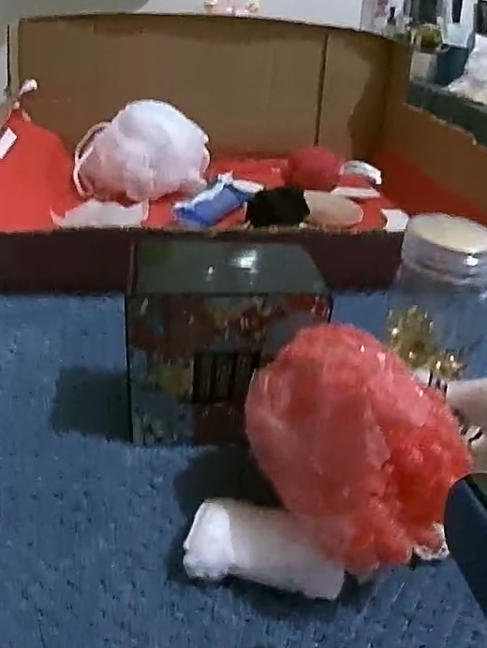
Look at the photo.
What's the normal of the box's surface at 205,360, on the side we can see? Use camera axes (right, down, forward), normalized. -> (0.14, 0.53, -0.84)
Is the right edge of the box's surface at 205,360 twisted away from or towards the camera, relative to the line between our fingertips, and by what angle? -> 5 degrees away
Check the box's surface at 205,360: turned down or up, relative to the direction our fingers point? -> down
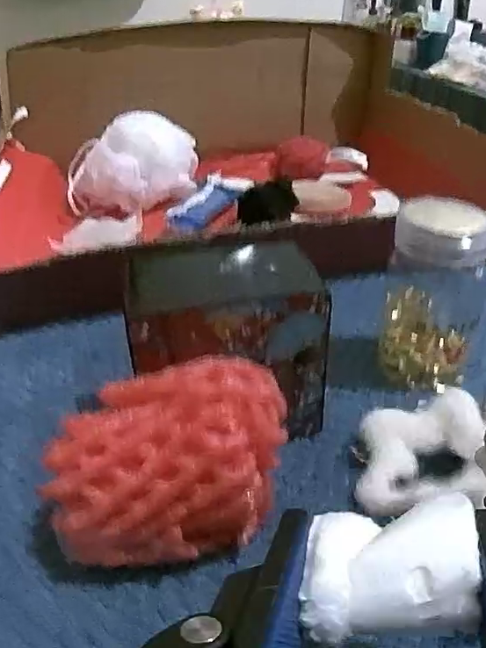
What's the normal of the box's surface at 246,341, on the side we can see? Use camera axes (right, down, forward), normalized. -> (0.20, 0.53, -0.82)
